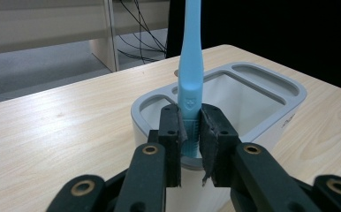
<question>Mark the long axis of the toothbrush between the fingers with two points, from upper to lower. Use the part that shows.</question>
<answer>(193, 0) and (189, 156)</answer>
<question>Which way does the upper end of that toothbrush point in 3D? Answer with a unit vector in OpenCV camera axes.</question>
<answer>x=-0.01, y=-0.96, z=-0.29</answer>
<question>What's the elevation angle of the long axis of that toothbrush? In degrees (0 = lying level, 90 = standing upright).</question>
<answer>70°.</answer>
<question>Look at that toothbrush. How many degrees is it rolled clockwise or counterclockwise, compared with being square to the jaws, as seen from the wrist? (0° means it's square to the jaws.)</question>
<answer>0°.</answer>
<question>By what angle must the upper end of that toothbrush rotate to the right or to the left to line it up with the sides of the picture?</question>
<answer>Turn it left by 1°.</answer>
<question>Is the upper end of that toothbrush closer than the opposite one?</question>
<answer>Yes.</answer>
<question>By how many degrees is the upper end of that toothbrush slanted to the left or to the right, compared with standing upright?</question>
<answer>Left by 7°.</answer>
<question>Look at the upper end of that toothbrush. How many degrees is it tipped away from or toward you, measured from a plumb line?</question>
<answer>Away by 19°.</answer>
